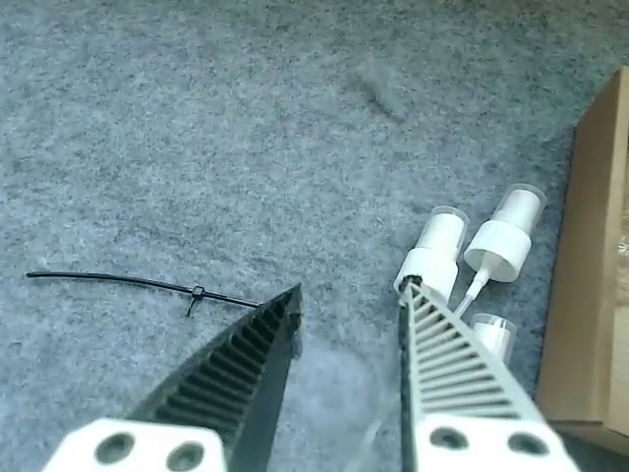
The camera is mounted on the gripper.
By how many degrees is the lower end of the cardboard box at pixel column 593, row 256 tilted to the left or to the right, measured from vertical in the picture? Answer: 4° left
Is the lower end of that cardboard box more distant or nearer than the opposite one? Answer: Nearer
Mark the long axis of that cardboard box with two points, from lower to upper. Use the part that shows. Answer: column 578, row 442 and column 605, row 69
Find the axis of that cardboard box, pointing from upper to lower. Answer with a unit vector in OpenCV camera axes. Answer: (-0.28, 0.90, -0.34)
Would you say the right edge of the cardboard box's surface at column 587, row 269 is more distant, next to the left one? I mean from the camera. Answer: No
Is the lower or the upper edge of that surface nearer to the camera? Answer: Lower
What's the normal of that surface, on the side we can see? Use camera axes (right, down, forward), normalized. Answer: (-0.95, -0.30, 0.13)
